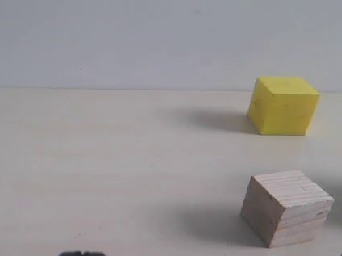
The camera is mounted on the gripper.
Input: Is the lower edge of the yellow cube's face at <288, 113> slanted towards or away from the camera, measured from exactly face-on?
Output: Away
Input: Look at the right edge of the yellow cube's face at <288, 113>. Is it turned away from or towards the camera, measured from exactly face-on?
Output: Away
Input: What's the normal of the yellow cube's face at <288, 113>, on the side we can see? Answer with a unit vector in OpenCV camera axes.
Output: [0.13, 0.55, -0.83]
